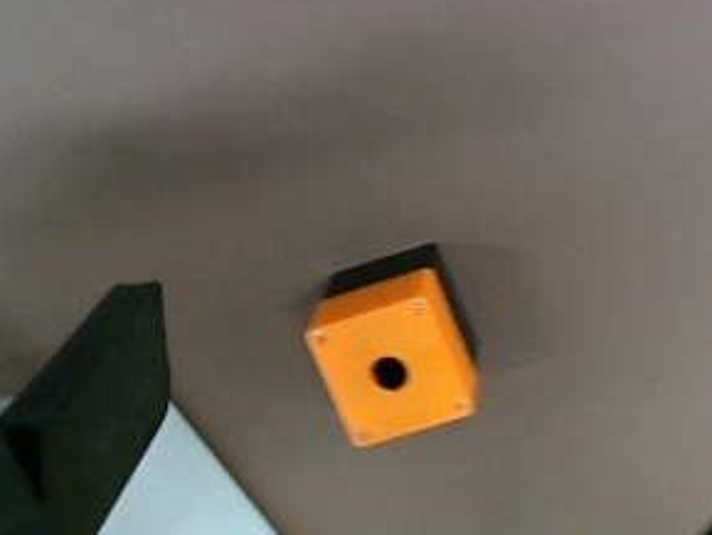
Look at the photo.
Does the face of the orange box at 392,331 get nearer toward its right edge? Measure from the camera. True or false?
True
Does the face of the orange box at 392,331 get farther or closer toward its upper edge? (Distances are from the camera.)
Closer
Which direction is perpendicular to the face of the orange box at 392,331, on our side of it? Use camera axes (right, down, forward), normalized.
x=-0.18, y=0.47, z=-0.86
